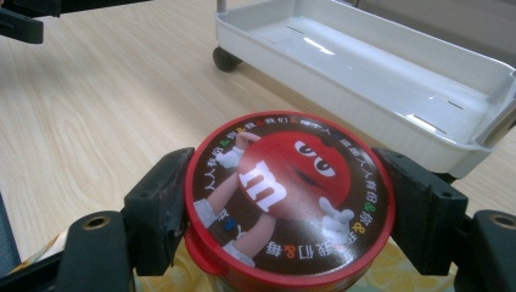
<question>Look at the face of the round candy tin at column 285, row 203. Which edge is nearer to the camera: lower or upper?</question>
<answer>The lower edge</answer>
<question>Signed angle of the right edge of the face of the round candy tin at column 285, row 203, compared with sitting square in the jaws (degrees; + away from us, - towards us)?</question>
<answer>2</answer>
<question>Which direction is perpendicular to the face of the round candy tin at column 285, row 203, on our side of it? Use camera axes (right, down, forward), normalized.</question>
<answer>[0.05, -0.65, -0.76]</answer>
